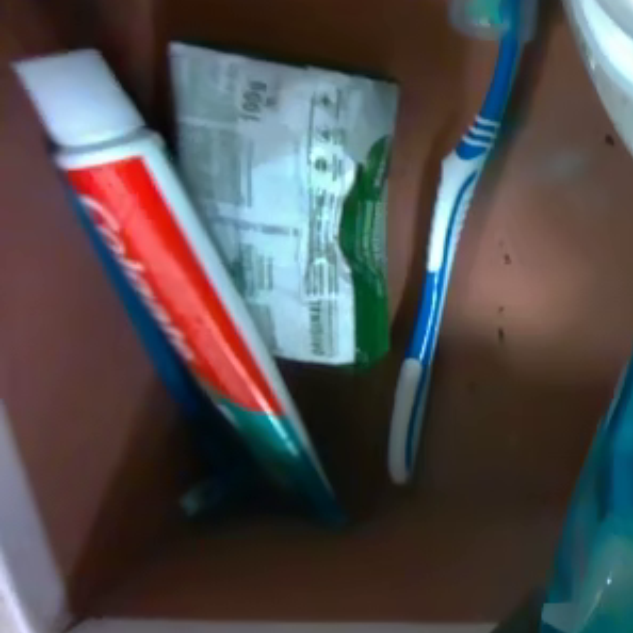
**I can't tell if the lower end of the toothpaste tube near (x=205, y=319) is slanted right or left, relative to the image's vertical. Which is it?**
Right.

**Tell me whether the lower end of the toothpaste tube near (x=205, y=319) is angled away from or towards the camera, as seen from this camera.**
Away from the camera.

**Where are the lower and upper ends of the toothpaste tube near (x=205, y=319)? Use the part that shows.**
(x=330, y=529) and (x=45, y=57)

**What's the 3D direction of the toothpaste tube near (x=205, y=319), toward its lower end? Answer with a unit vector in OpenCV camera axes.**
x=0.35, y=0.84, z=0.42

